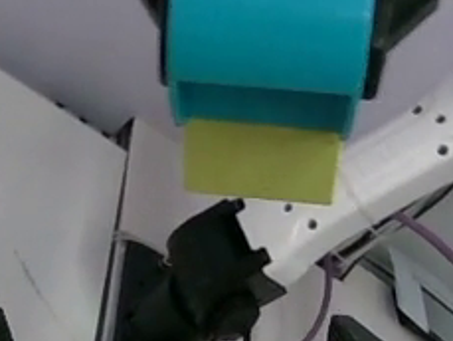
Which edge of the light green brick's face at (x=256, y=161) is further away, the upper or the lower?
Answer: lower
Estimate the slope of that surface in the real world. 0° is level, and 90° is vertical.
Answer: 83°
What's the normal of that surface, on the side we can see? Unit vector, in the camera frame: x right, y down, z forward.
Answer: (-0.07, 0.67, -0.74)
